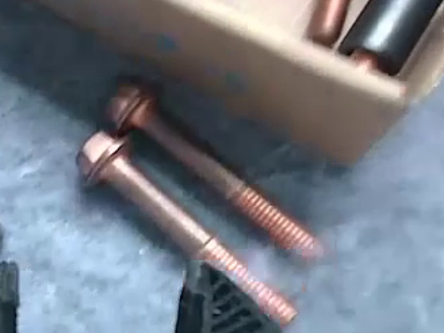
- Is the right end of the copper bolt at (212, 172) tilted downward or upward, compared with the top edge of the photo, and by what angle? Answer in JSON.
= {"direction": "down", "degrees": 39}
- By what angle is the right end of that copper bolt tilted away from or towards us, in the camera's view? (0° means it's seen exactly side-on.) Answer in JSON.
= {"direction": "towards", "degrees": 6}
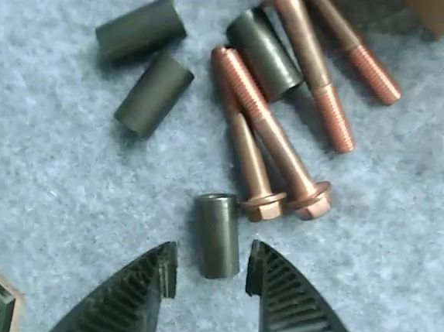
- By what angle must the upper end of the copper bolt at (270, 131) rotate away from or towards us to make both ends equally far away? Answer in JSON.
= {"turn": "away", "degrees": 3}
